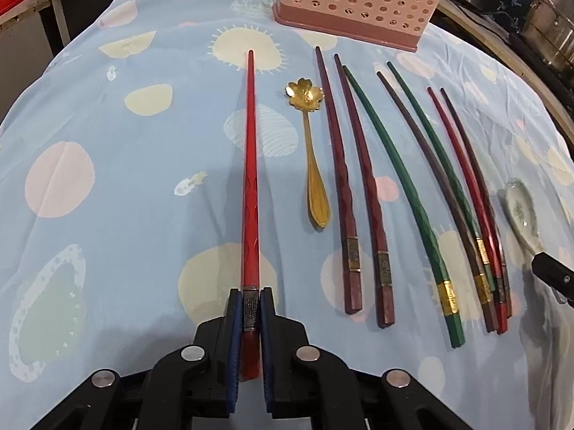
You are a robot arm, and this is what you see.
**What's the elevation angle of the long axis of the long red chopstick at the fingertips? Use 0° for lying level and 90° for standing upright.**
3 degrees

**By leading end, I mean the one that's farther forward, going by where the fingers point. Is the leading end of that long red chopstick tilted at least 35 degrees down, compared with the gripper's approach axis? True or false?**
false

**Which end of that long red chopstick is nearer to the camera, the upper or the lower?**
lower

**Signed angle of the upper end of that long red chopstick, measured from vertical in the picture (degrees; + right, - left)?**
0

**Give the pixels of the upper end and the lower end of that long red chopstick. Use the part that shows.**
<251, 50> and <250, 379>

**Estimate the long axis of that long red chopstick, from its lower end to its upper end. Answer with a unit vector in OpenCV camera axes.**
x=-0.06, y=-0.86, z=0.51

